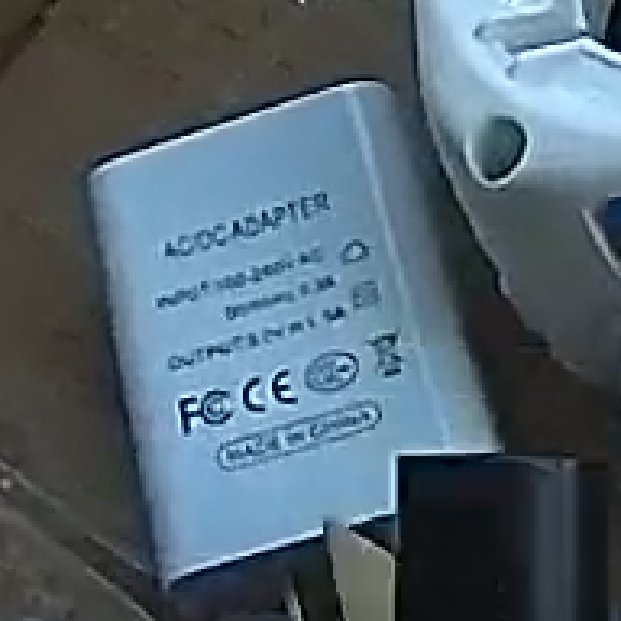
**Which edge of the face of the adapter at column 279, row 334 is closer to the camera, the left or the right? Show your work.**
Normal (right, down, forward): [-0.25, -0.36, -0.90]
Result: the right edge

